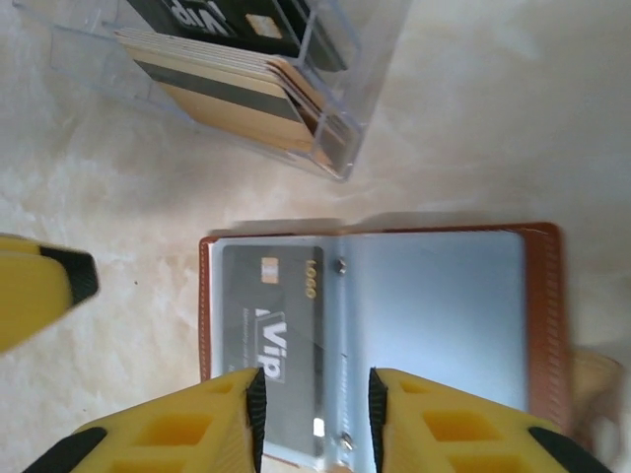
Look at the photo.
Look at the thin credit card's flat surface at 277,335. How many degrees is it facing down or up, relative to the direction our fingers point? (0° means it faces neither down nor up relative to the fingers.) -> up by 27 deg
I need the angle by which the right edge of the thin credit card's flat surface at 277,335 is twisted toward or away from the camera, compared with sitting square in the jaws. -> toward by 31 deg
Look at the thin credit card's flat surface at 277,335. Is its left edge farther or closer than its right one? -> farther
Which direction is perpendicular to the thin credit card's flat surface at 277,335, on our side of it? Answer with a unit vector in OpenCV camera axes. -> x=-0.51, y=-0.02, z=-0.86
